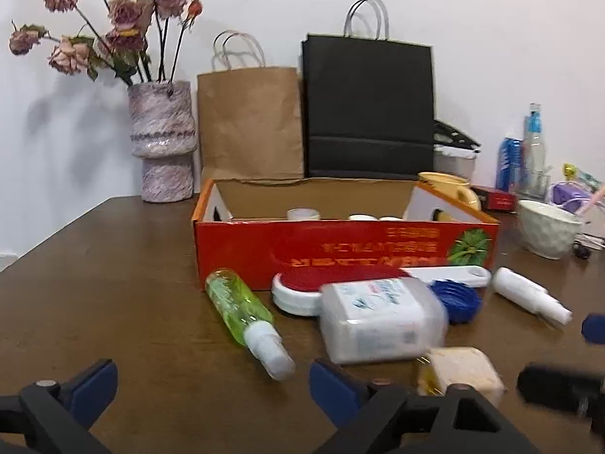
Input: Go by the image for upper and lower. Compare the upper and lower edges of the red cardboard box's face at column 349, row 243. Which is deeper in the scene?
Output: lower
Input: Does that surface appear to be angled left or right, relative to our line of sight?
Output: right
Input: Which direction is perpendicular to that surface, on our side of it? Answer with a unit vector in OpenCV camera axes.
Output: x=0.16, y=0.31, z=-0.94
